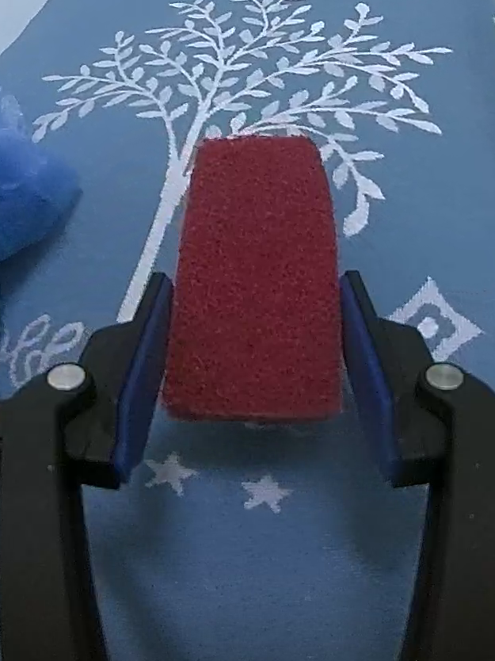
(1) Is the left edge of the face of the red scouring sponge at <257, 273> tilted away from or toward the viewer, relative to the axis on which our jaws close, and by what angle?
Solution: 5 degrees away.
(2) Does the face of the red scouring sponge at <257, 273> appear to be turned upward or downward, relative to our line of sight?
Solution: Up.
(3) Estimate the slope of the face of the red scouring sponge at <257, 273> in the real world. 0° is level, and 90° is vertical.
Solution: 6 degrees.
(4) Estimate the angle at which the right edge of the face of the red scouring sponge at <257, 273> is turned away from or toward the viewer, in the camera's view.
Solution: 6 degrees toward.
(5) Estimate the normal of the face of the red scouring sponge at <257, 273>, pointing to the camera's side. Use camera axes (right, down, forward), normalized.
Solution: (-0.11, -0.31, -0.94)
